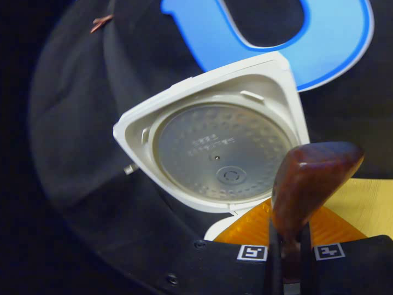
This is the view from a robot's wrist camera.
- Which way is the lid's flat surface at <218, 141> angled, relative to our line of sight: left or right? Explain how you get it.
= Normal (right, down, forward): x=-0.24, y=0.60, z=-0.76
Result: left
